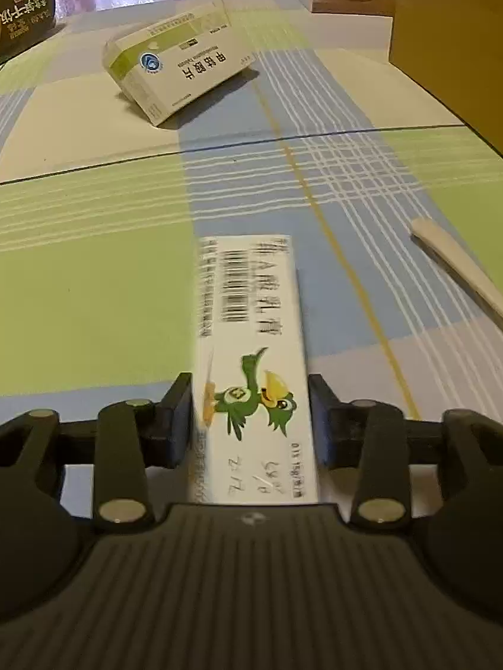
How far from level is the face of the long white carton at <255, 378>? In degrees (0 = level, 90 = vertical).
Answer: 2 degrees
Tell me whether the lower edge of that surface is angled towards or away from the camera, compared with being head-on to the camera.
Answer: towards the camera
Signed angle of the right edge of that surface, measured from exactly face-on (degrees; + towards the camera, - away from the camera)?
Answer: -1
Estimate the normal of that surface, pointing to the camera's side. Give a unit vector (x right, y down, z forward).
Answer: x=0.01, y=-0.58, z=-0.81
